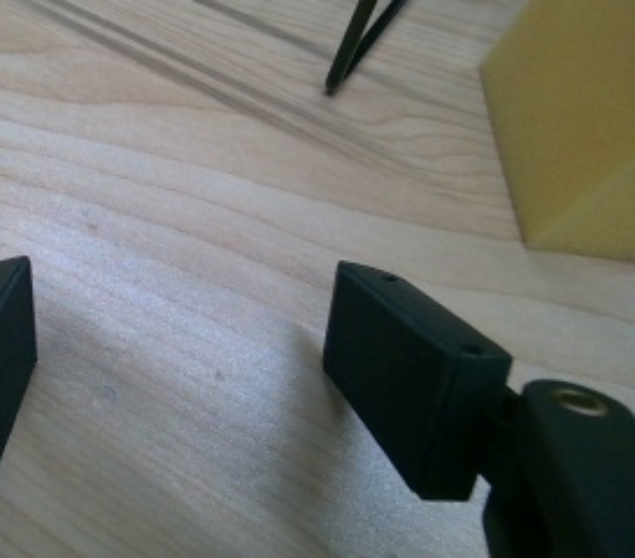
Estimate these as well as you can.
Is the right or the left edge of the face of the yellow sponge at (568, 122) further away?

left

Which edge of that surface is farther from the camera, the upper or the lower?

upper

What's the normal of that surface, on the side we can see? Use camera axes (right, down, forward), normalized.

x=-0.95, y=-0.13, z=-0.27

